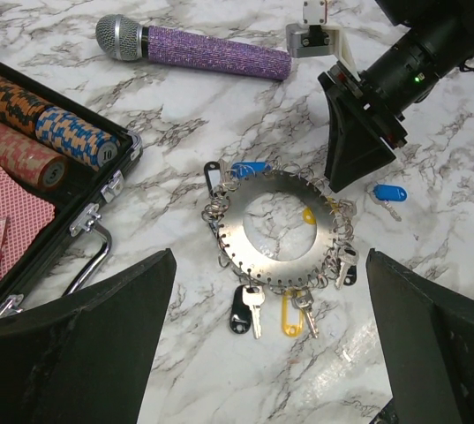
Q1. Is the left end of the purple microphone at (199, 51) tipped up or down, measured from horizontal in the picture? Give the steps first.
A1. Ends: left (95, 34); right (290, 67)
Result: Up

